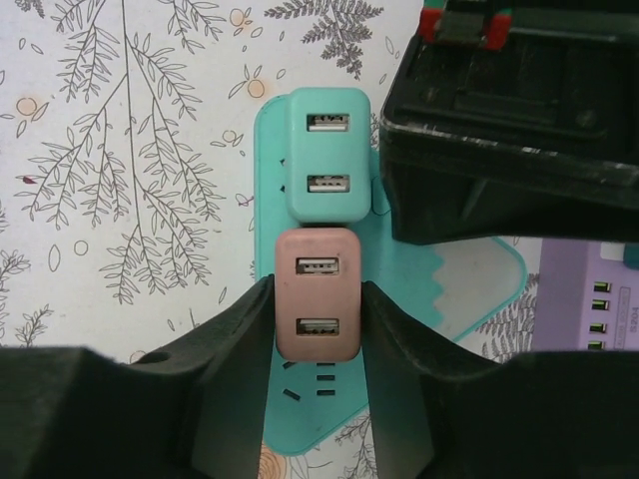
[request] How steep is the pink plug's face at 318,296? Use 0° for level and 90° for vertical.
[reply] 15°
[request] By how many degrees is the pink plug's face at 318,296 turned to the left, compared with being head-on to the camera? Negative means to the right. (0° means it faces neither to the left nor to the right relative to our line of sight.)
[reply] 1
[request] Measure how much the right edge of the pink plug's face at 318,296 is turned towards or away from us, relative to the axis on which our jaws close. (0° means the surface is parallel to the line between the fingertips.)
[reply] towards by 1°
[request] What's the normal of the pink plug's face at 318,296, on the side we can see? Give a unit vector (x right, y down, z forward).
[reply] [-0.02, 0.03, -1.00]
